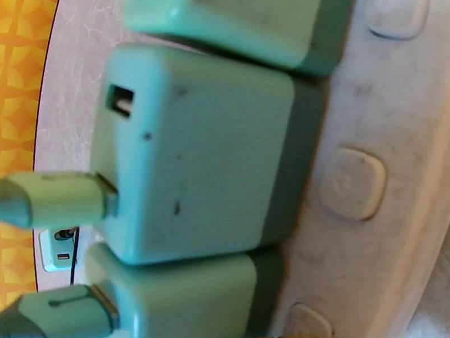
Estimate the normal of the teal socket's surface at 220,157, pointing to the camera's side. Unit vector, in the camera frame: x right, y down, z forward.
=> x=0.56, y=0.30, z=-0.78
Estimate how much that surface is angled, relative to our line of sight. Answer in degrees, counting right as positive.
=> 35
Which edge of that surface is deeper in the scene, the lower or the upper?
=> the lower edge
